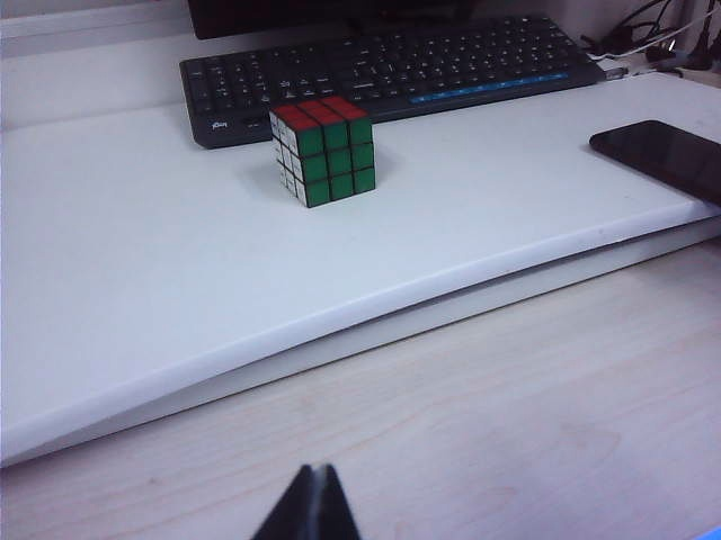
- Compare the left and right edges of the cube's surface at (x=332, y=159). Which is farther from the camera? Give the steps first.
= Normal (right, down, forward): x=0.45, y=0.47, z=-0.76
Result: Right.
